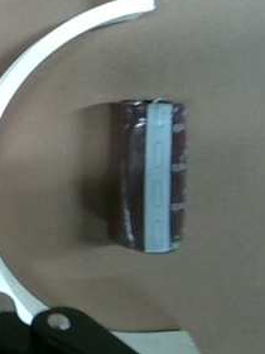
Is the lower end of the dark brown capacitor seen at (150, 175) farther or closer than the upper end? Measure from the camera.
Farther

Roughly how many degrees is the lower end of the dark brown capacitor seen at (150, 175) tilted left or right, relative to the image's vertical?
Left by 3°

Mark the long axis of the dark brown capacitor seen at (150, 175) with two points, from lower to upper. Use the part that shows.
(146, 252) and (153, 100)

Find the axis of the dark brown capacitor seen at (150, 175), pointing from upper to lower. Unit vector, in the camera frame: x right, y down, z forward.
(-0.07, 0.97, 0.21)

